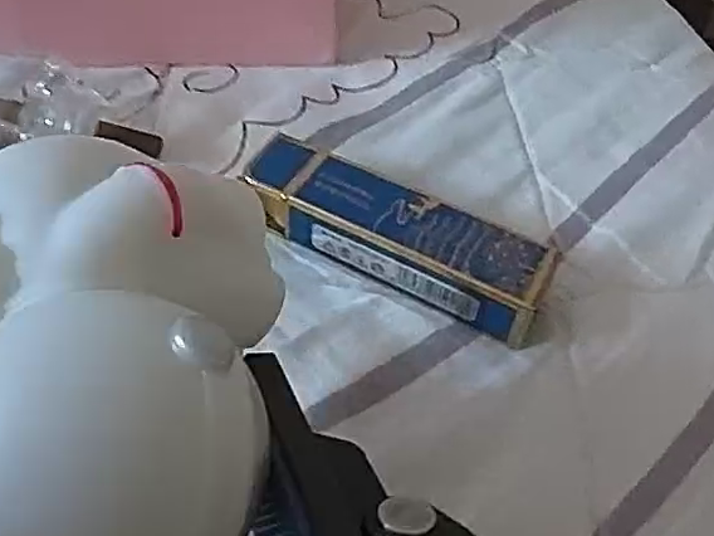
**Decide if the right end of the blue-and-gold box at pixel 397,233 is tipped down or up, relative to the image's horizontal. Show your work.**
Ends: right 543,304; left 250,164
Result: down

